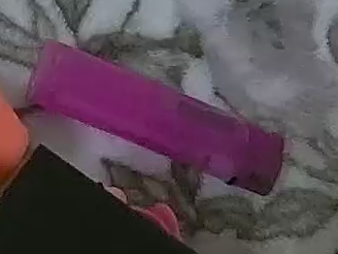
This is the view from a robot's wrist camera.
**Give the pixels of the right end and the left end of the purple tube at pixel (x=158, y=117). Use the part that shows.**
(x=280, y=169) and (x=34, y=66)

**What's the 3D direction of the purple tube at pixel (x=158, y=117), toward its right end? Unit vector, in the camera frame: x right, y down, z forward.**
x=0.88, y=0.36, z=0.31

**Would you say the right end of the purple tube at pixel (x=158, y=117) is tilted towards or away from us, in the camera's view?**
Away from us.

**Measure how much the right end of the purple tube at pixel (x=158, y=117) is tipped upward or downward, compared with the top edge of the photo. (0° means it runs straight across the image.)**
23° downward.

